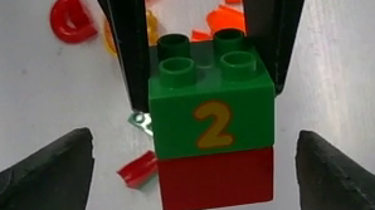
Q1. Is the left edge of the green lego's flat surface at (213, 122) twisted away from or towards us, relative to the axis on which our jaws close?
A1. towards

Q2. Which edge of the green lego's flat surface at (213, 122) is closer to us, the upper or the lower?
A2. upper

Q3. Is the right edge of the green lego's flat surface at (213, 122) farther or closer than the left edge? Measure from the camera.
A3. farther

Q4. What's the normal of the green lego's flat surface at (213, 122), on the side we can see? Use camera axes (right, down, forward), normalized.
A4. (0.09, 0.51, -0.86)

